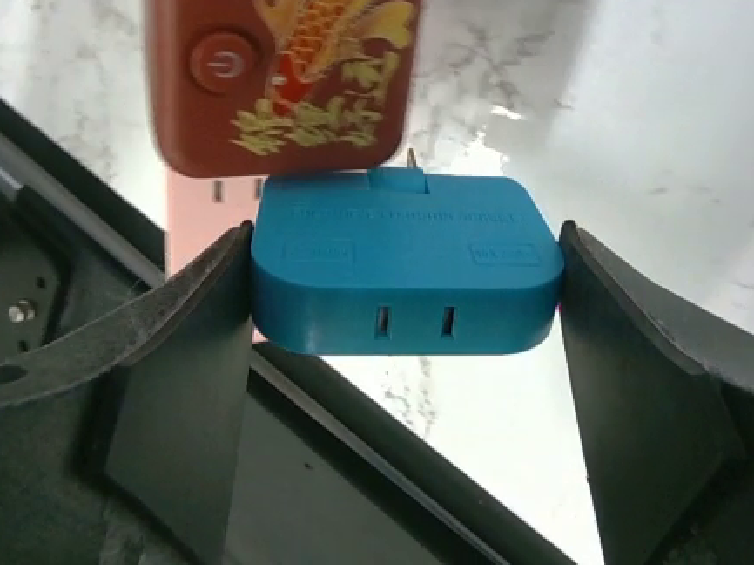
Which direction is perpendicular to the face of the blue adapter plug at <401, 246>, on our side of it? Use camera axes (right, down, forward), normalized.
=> (0.06, -0.82, -0.57)
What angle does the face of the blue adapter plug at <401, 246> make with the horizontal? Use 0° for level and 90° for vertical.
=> 80°.
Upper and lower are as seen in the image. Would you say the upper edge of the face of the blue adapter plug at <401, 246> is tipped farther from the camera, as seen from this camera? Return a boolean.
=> True
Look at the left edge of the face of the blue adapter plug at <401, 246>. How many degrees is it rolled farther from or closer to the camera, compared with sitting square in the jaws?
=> Closer by 5°.
